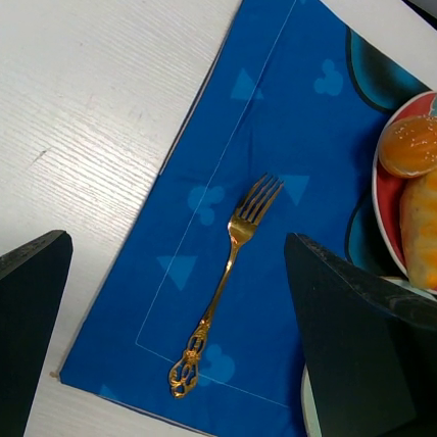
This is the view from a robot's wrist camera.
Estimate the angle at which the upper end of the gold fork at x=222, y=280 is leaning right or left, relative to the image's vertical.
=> right by 22°
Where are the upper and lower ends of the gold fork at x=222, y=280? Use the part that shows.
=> x=265, y=173 and x=175, y=397
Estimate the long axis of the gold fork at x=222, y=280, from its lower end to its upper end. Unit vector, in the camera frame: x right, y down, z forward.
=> [0.38, -0.91, 0.15]
